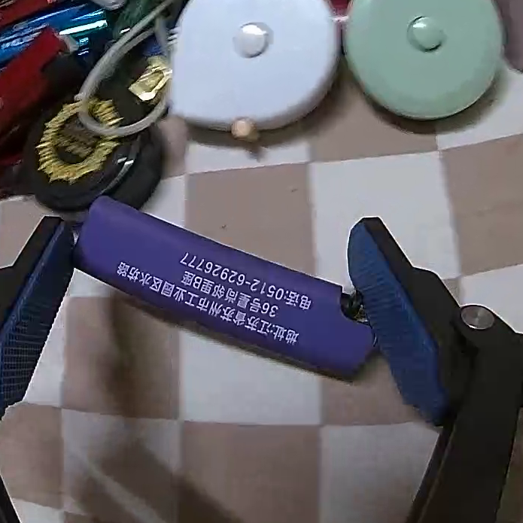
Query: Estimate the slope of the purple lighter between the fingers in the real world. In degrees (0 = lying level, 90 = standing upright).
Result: 13 degrees
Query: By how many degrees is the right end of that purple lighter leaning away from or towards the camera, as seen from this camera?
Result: towards by 5 degrees
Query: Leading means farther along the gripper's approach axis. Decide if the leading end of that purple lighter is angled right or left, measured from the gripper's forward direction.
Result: left
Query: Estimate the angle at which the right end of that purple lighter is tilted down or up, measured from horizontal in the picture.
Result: down by 23 degrees
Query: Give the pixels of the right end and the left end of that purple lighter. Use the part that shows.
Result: <372, 348> and <82, 223>
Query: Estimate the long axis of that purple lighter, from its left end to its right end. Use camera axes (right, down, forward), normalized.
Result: x=0.92, y=0.39, z=-0.03
